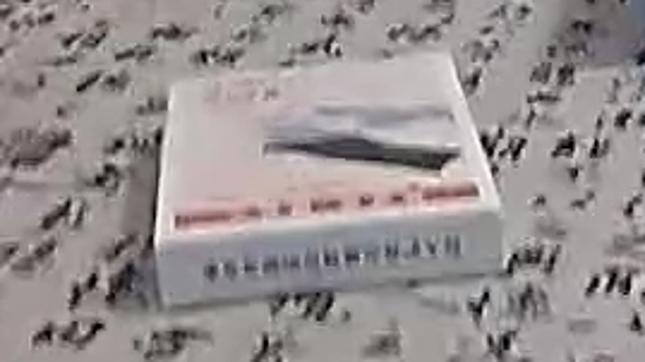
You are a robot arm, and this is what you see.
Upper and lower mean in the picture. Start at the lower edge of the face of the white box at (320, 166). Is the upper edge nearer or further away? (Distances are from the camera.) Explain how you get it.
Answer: Normal (right, down, forward): [-0.09, -0.92, -0.39]
Result: Further away
